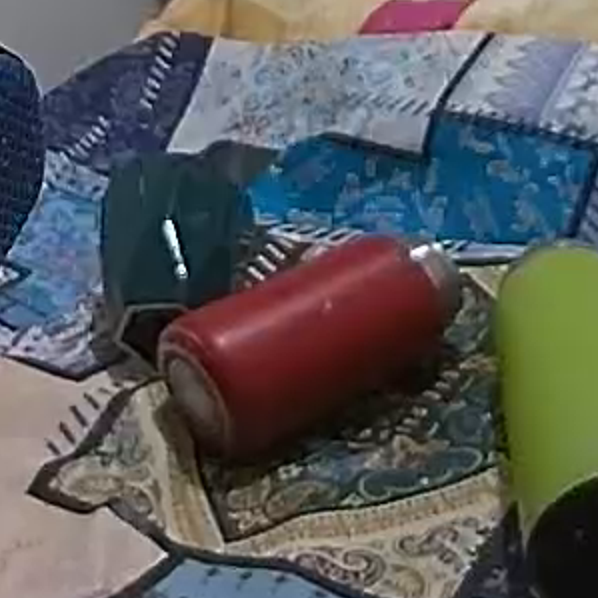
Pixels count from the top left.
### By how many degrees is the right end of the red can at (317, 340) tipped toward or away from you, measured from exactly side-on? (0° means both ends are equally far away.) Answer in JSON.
{"direction": "away", "degrees": 27}

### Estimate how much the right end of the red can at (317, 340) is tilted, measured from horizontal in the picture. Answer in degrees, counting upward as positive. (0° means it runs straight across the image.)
28

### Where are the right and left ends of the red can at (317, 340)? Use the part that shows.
(455, 264) and (177, 411)

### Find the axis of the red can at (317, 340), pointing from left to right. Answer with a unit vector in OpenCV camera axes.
[0.79, -0.42, 0.44]

